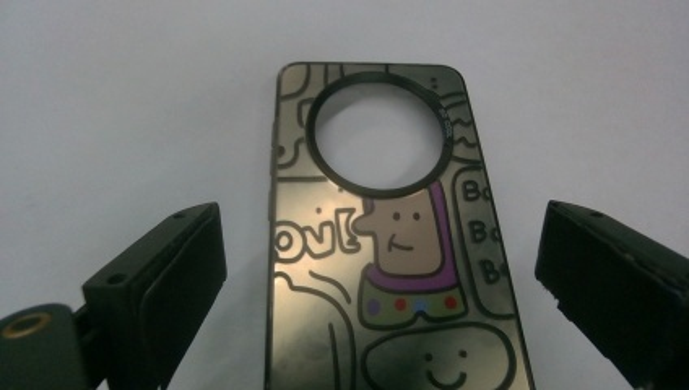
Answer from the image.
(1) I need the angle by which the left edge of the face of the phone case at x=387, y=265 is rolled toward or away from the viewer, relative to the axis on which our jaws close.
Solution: 3° toward the viewer.
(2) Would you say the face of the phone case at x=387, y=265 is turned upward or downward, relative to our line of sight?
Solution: Upward.
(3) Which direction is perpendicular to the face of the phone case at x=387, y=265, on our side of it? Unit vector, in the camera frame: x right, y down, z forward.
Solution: x=0.05, y=-0.41, z=-0.91
